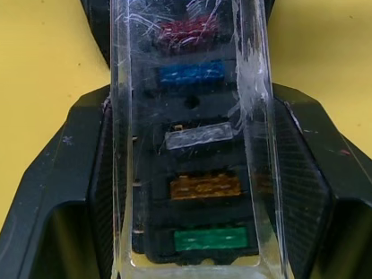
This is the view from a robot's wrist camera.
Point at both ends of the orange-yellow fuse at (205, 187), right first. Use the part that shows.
(240, 184) and (170, 190)
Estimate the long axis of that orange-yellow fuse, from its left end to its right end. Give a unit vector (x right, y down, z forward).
x=1.00, y=-0.09, z=-0.01
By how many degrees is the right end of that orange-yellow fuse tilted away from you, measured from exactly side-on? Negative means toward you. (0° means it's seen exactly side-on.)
2
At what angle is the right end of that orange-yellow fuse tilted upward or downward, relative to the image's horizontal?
Up by 5°.
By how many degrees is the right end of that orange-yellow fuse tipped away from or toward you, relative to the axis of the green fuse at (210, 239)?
Toward by 2°.
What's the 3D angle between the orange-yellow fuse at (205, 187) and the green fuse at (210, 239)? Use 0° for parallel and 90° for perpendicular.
2°.
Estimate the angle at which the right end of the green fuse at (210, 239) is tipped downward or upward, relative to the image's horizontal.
Up by 2°.
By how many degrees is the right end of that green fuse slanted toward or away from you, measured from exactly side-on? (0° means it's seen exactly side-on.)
Away by 4°.
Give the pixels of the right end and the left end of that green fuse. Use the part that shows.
(247, 237) and (174, 240)
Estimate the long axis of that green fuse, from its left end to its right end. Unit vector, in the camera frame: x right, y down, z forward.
x=1.00, y=-0.06, z=0.02
